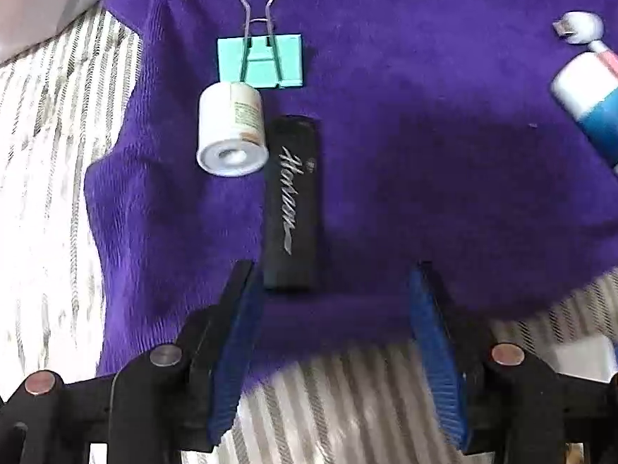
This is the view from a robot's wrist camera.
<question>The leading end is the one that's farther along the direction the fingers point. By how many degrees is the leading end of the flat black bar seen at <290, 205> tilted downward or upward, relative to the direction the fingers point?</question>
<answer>up by 43 deg</answer>
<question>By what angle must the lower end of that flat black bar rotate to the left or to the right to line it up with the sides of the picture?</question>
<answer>turn it right by 3 deg</answer>
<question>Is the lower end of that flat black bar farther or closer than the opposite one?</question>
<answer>closer</answer>
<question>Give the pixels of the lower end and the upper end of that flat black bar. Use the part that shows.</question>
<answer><287, 294> and <295, 115></answer>
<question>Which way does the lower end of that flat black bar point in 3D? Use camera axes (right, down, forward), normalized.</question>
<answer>x=-0.02, y=0.93, z=-0.38</answer>
